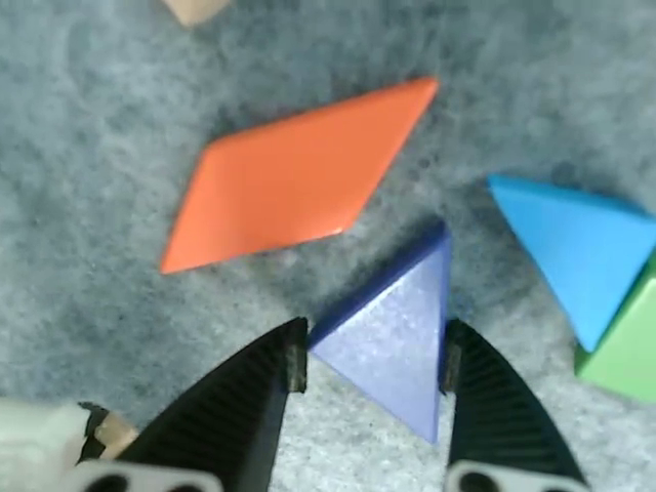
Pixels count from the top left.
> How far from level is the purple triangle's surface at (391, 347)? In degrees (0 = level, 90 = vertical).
1 deg
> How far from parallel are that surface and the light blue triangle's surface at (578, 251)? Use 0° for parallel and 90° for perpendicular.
2 deg
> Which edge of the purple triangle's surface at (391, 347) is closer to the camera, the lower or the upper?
upper
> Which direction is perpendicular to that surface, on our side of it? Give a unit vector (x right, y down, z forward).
x=-0.15, y=0.45, z=-0.88
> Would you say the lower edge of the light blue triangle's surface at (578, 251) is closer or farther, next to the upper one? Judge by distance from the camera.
farther
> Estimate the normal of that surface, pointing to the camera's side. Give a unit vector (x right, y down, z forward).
x=-0.17, y=0.46, z=-0.87
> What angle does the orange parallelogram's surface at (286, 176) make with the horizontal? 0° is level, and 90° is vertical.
1 deg
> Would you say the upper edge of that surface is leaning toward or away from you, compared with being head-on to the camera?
toward
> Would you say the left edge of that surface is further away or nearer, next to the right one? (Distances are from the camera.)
further away
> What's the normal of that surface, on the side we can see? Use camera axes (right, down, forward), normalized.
x=-0.13, y=0.49, z=-0.86
